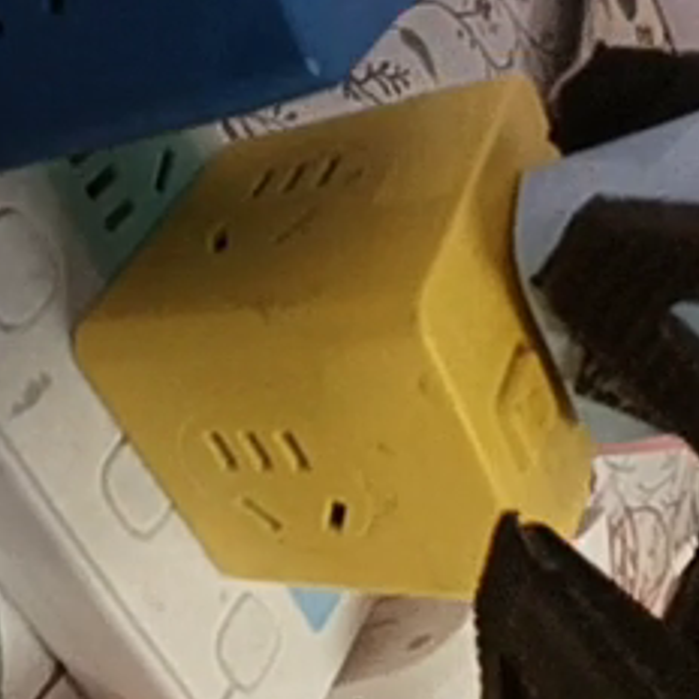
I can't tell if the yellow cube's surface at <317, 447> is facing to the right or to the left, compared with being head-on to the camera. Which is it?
To the left.
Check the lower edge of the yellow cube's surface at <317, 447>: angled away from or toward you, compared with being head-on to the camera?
Away from me.
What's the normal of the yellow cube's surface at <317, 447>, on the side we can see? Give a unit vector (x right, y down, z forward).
[-0.36, 0.63, -0.69]
